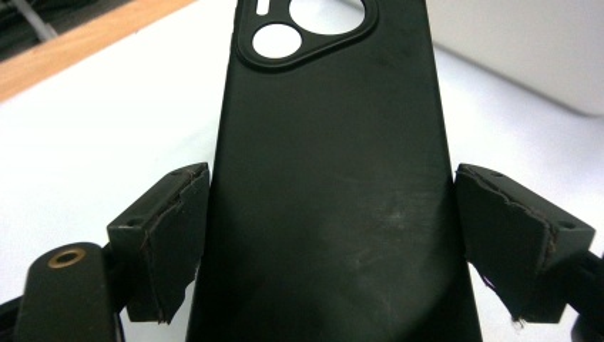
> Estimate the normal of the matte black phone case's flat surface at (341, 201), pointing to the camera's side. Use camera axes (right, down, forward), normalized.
[0.02, -0.35, -0.94]
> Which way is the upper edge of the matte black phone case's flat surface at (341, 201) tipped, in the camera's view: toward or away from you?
Away.
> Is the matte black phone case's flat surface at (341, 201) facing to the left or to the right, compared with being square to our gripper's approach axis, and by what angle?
1 deg right.
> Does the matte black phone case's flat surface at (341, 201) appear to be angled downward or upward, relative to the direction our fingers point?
Up.
